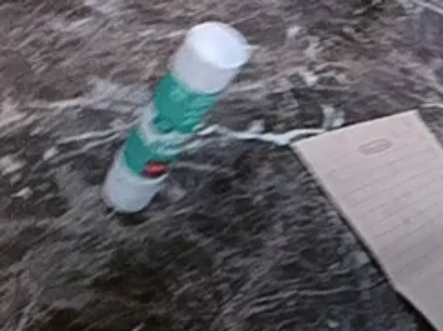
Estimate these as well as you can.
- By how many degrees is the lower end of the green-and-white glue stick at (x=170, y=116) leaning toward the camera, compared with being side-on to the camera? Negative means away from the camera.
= -40
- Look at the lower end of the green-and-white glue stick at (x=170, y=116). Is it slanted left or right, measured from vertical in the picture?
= Left
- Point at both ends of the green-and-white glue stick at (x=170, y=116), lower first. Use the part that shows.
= (x=115, y=209) and (x=232, y=28)
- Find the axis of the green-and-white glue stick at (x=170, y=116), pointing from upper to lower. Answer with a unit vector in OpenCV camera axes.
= [-0.46, 0.61, 0.64]
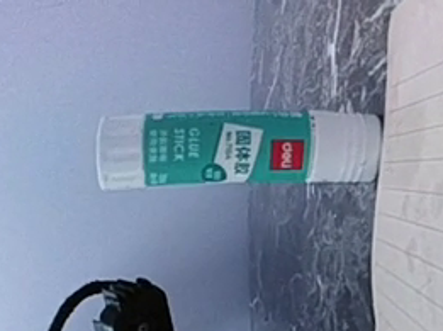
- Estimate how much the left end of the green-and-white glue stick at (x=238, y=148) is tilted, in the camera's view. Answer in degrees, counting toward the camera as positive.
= 2
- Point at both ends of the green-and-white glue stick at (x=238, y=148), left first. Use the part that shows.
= (x=97, y=156) and (x=379, y=150)
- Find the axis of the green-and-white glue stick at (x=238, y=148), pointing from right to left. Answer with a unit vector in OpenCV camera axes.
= [-1.00, 0.01, -0.01]
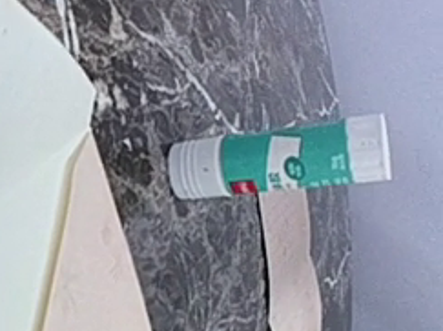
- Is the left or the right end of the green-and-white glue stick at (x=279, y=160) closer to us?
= Right
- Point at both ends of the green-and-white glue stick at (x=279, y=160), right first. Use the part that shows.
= (x=388, y=148) and (x=170, y=173)
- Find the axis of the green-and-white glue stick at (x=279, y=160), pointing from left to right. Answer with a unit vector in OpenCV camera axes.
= [0.94, -0.11, -0.32]
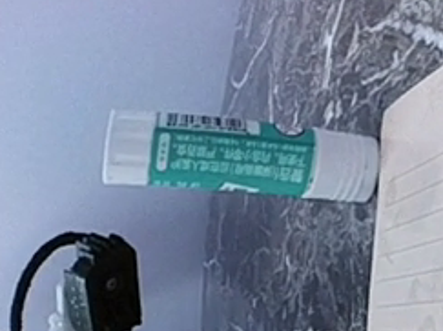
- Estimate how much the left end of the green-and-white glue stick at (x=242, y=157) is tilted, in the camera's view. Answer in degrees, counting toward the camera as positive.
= 6
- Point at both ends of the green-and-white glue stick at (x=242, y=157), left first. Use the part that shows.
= (x=105, y=144) and (x=377, y=176)
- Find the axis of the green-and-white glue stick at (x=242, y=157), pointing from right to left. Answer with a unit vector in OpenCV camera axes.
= [-0.99, -0.13, -0.07]
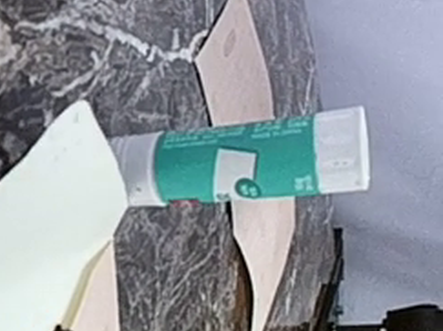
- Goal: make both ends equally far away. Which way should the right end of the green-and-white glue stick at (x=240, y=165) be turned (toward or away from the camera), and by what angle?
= Turn it away from the camera by 16°
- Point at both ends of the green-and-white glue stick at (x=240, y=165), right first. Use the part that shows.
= (x=368, y=148) and (x=113, y=176)
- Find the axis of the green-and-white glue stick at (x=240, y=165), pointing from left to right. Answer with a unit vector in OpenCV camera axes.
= [0.95, -0.08, -0.30]
